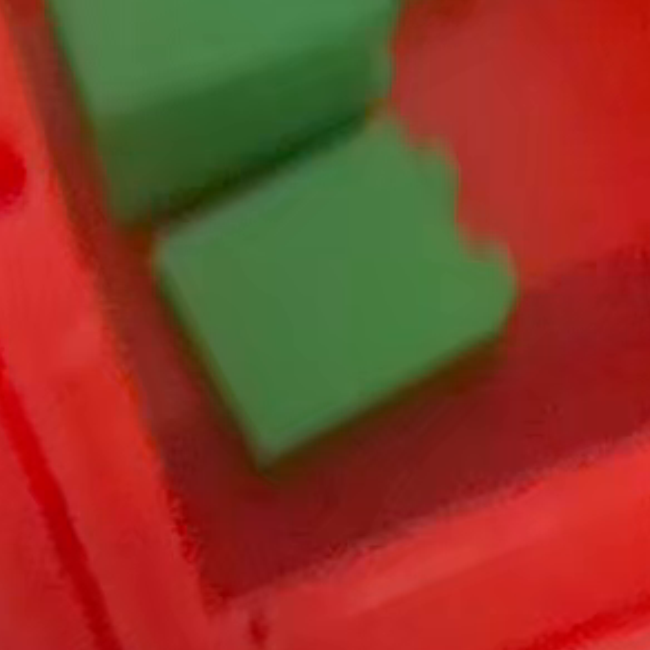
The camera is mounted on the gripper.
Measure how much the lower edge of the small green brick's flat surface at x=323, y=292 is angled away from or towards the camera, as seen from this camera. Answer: Towards by 20°.
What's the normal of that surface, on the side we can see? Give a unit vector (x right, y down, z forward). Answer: x=0.03, y=-0.33, z=-0.94
